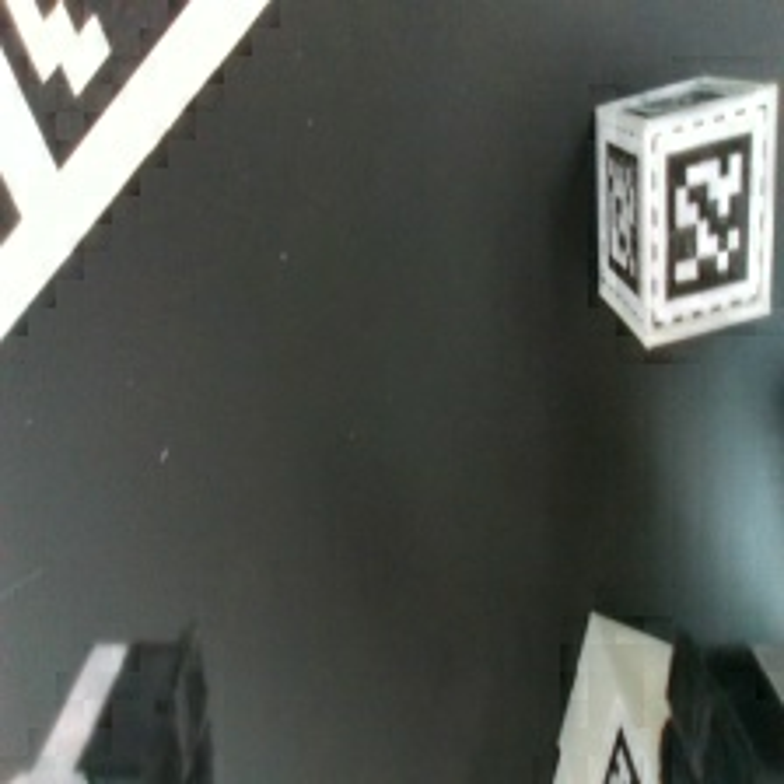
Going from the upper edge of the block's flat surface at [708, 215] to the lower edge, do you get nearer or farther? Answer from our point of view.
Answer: Farther
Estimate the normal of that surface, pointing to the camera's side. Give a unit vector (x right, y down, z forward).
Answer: (0.02, 0.33, -0.95)
